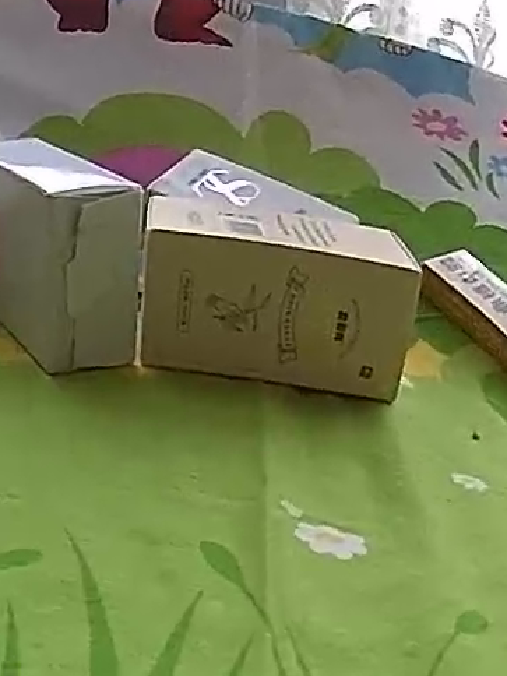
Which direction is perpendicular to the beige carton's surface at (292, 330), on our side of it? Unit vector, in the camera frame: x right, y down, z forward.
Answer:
[0.09, 0.33, -0.94]
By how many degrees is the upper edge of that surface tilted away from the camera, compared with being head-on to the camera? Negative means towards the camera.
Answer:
-19
